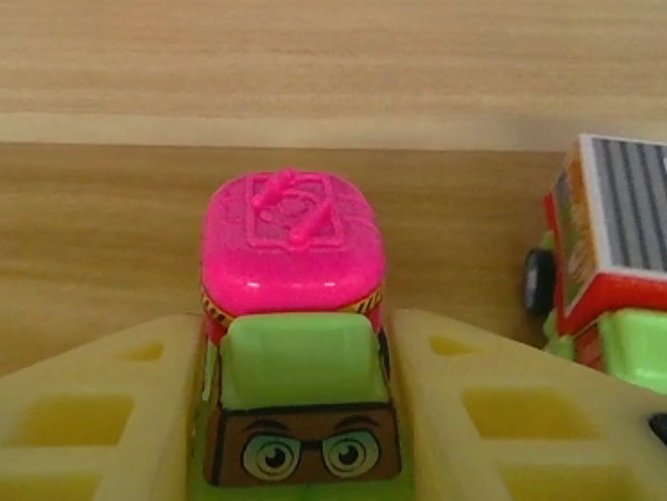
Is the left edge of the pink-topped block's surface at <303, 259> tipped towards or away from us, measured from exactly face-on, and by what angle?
towards us by 2 deg
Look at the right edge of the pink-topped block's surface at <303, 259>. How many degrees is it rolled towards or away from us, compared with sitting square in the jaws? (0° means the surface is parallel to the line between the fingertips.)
away from us by 2 deg
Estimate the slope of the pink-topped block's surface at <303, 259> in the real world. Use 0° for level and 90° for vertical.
13 deg
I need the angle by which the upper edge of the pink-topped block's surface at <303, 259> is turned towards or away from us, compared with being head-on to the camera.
away from us by 42 deg
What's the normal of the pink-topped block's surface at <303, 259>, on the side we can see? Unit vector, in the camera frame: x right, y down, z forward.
[0.06, -0.68, -0.73]
